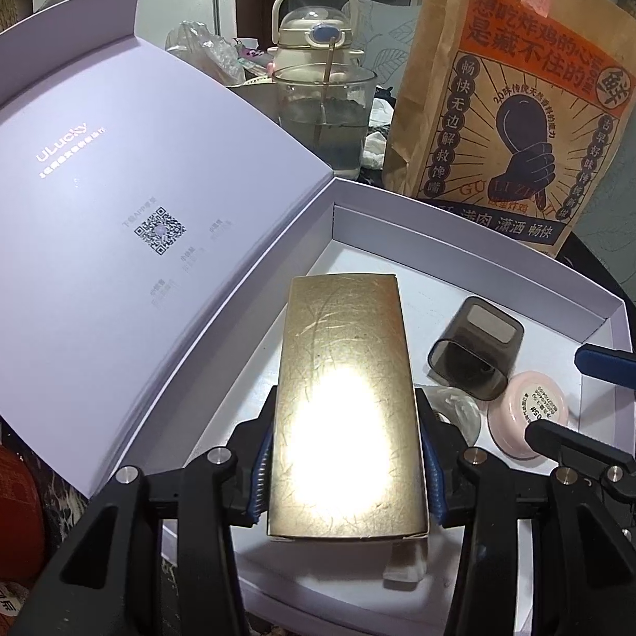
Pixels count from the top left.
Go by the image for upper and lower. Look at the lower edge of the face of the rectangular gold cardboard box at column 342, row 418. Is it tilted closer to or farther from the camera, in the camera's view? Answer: Closer
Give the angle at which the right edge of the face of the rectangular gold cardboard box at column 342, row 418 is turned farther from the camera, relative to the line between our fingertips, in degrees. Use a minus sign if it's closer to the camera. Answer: -2
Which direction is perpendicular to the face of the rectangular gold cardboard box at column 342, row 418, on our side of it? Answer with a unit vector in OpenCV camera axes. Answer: [-0.08, -0.56, -0.82]
